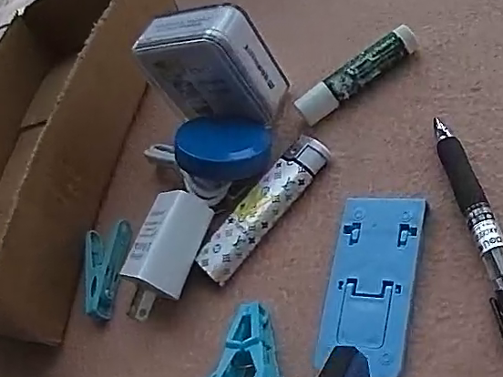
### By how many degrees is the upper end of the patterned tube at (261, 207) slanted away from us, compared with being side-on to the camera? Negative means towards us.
3

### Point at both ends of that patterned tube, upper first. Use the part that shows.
(320, 141) and (206, 276)

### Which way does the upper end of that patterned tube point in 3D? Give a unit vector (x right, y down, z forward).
x=0.66, y=-0.75, z=0.07

